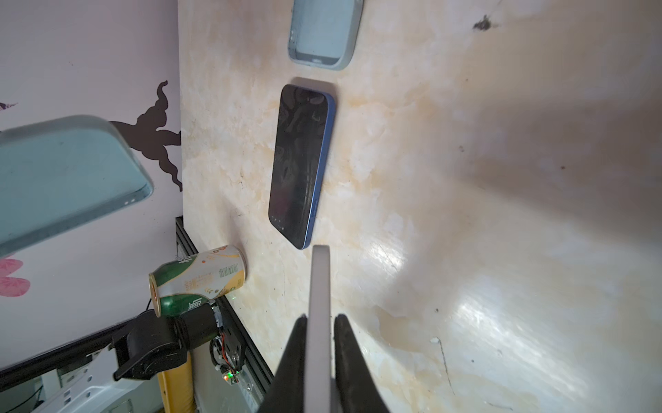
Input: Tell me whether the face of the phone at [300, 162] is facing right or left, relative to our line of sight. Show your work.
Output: Normal (right, down, forward): [-0.70, 0.17, -0.69]
Result: Left.
